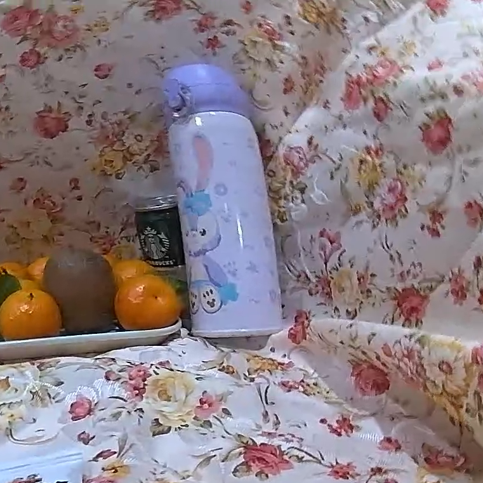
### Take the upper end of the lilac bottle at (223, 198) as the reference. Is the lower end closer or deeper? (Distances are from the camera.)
closer

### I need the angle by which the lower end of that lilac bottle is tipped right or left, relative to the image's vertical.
right by 7°

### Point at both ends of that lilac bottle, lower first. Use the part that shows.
(233, 336) and (201, 63)

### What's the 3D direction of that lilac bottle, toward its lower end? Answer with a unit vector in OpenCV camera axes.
(0.06, 0.99, -0.14)

